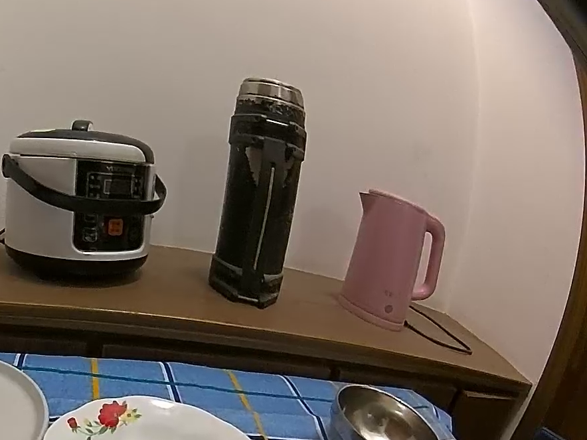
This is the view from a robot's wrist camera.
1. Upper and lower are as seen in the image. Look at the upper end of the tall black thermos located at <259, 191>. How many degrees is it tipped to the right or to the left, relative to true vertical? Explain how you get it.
Ends: upper <269, 78>; lower <239, 303>
Axis, lower to upper (right, down, forward): [0.22, -0.98, -0.03]
Up: [0.25, -0.97, -0.06]
Result: 2 degrees left
